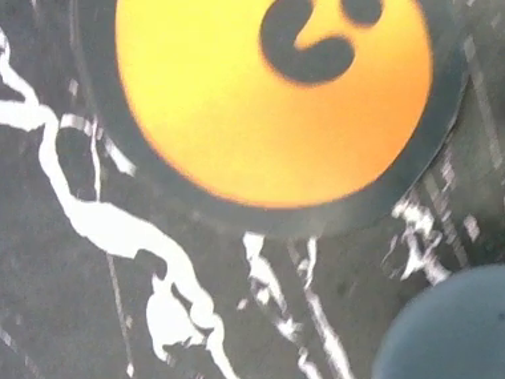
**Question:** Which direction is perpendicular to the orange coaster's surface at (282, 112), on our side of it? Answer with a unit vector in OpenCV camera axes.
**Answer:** [-0.50, 0.15, -0.85]

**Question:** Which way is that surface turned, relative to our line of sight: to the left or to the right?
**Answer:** to the left

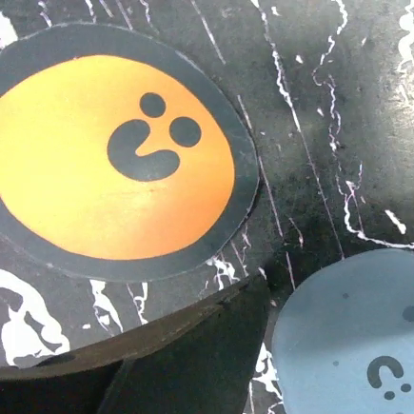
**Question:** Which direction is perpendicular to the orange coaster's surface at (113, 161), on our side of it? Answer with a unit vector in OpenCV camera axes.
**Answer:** [-0.31, 0.22, -0.92]

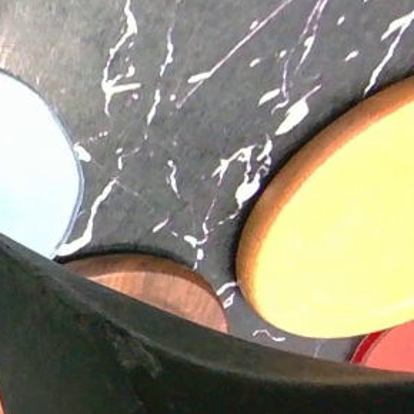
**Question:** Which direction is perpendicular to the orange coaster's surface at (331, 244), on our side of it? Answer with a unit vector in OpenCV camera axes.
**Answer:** [0.55, 0.57, -0.61]

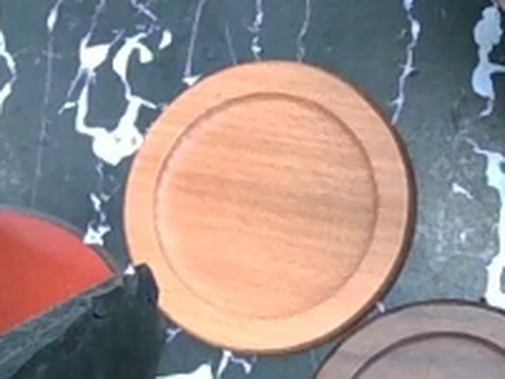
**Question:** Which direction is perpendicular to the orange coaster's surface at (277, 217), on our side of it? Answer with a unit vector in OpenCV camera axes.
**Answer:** [-0.29, -0.15, -0.94]

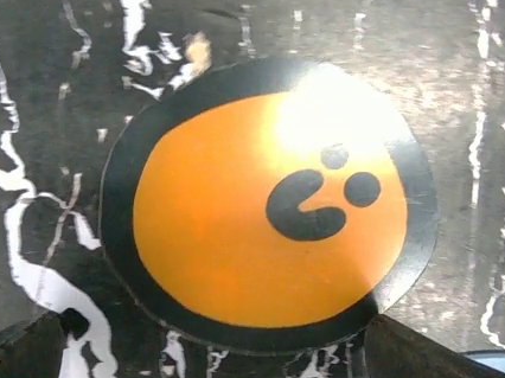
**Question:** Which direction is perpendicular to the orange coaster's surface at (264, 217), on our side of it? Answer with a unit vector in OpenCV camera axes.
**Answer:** [0.05, 0.16, -0.99]

